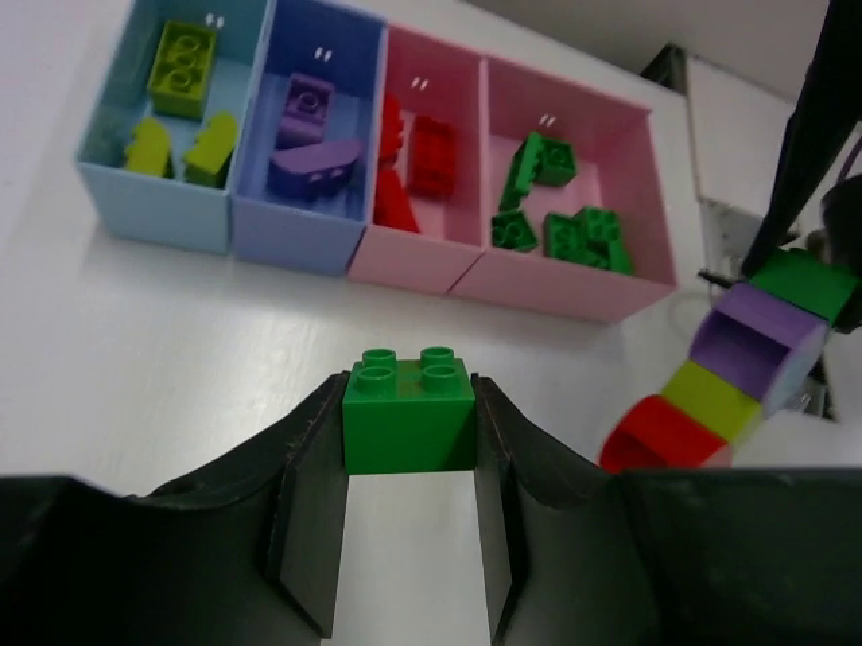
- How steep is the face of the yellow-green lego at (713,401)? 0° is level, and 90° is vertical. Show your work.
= Normal (right, down, forward): [-0.52, -0.33, -0.79]
Up: [0.32, -0.34, -0.88]
Result: 50°
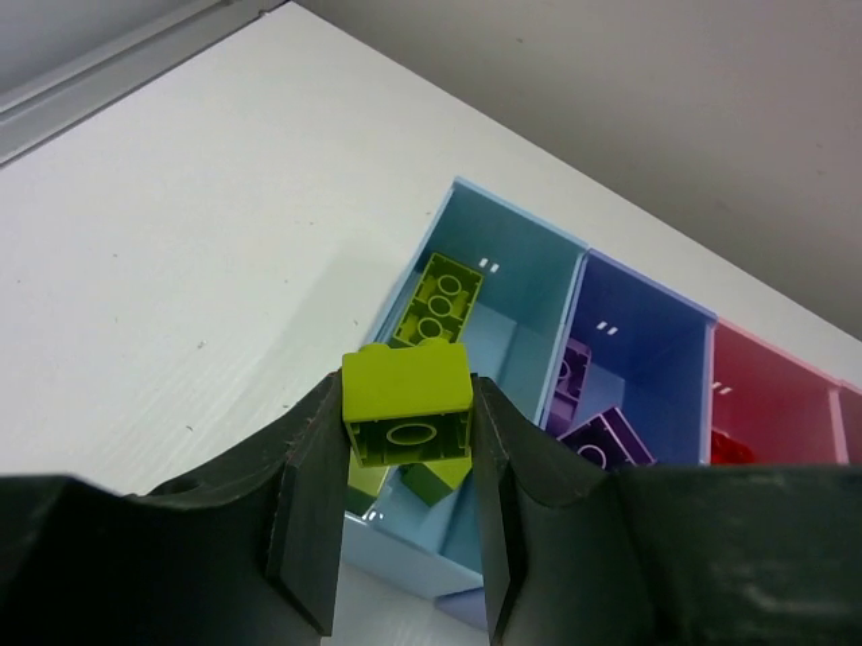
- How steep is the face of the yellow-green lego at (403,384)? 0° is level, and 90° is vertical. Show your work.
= Normal (right, down, forward): [-0.03, -0.61, -0.80]
Up: [0.29, -0.51, -0.81]
Result: 19°
